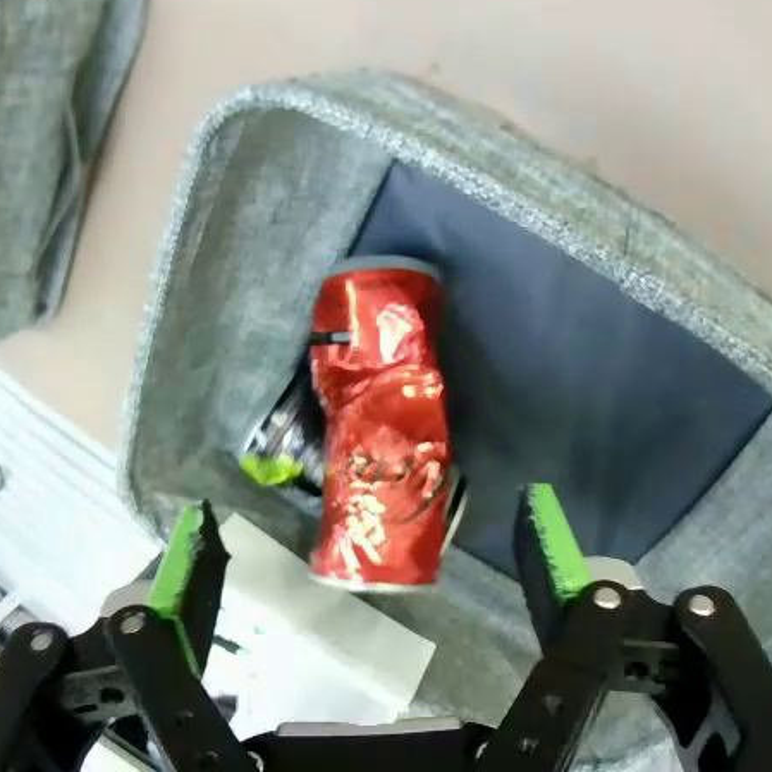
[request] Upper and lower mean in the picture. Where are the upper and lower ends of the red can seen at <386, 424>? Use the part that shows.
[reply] <378, 258> and <393, 590>
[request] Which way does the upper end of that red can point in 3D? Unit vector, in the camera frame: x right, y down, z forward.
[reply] x=-0.05, y=-0.99, z=0.09
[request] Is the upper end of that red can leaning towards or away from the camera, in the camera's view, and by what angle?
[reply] away by 2°
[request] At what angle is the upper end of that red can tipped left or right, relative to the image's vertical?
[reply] left by 3°
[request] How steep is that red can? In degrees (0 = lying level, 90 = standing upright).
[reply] 28°
